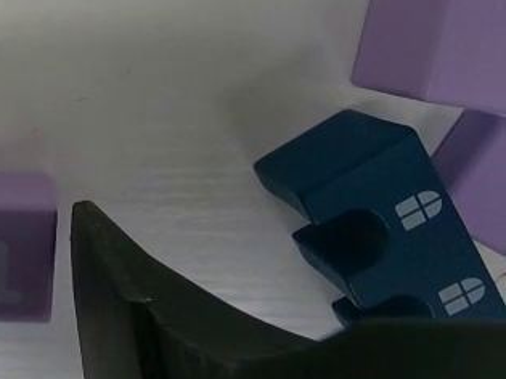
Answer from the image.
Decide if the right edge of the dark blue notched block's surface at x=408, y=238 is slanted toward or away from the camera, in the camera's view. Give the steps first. Normal (right, down, forward): [0.34, 0.27, -0.90]
Result: away from the camera
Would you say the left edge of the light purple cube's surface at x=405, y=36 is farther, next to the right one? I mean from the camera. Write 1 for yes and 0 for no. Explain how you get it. Normal (right, down, forward): [-0.90, -0.11, -0.42]
Result: 1
